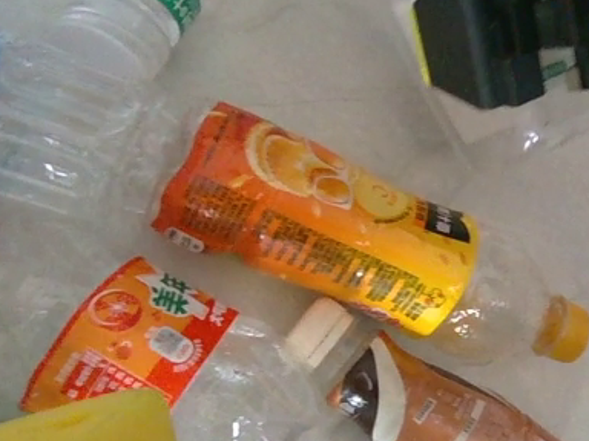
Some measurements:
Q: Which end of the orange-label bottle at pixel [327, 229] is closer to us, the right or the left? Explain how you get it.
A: Ends: left [178, 162]; right [464, 289]
Axis, right to left (right, down, forward): (-0.90, -0.42, -0.12)
Result: the left end
